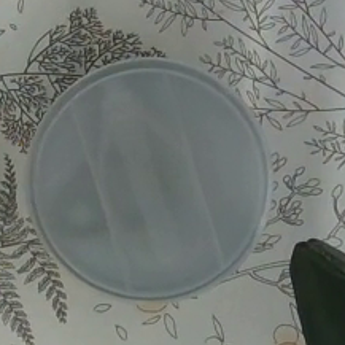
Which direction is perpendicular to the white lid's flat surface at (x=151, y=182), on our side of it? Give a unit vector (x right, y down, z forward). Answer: (0.02, 0.04, -1.00)
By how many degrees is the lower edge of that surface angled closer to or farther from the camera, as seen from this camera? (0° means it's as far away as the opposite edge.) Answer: 3° farther
